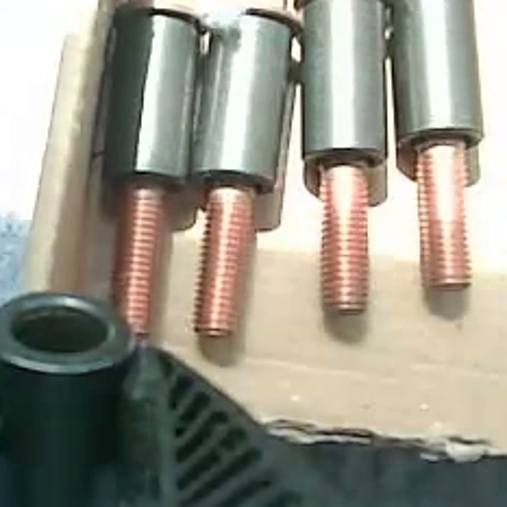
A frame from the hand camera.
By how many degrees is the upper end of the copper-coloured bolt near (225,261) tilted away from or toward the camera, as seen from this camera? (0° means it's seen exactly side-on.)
Away from the camera by 9°
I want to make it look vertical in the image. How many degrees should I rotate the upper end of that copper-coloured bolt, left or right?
Turn it left by 8°
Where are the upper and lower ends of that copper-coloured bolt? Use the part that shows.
(235,184) and (214,338)
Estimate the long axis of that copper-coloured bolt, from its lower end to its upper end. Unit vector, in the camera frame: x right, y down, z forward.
[0.13, -0.98, 0.16]
